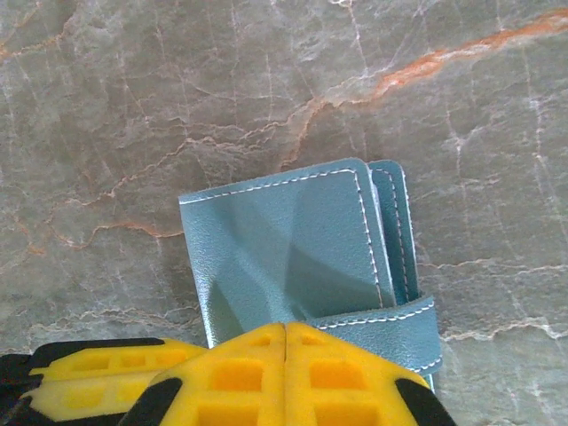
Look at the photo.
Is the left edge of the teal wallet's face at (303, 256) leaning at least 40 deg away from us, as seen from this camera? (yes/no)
no

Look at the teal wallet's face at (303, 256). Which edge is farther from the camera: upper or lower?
the lower edge

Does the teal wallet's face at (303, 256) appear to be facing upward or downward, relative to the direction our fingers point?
upward

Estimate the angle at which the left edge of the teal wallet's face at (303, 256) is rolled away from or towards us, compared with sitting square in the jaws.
24 deg away from us

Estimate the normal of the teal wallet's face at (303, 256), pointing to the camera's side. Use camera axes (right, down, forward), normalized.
x=-0.42, y=0.13, z=-0.90

